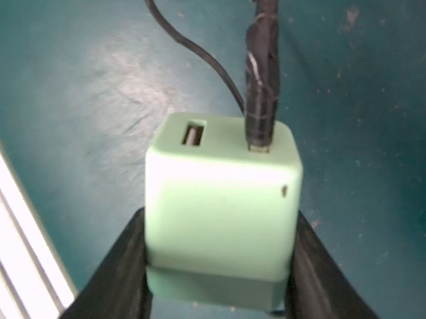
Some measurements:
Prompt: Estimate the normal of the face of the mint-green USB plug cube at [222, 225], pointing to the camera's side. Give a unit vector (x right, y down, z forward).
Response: x=-0.06, y=0.49, z=-0.87

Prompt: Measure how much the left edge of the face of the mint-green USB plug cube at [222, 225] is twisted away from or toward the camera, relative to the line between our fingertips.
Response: 4 deg away from the camera

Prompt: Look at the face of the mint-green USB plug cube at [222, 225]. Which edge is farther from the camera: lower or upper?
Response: the lower edge

